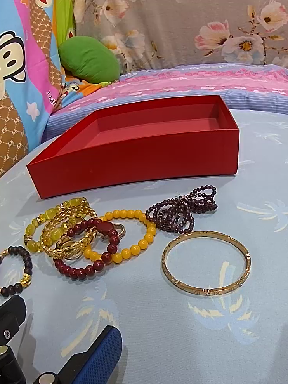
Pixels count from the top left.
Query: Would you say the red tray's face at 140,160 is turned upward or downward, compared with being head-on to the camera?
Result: Downward
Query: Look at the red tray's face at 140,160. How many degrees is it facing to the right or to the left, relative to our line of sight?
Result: 11 degrees to the left
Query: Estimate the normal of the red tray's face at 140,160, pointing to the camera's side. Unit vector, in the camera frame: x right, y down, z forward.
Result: x=-0.14, y=0.56, z=-0.82
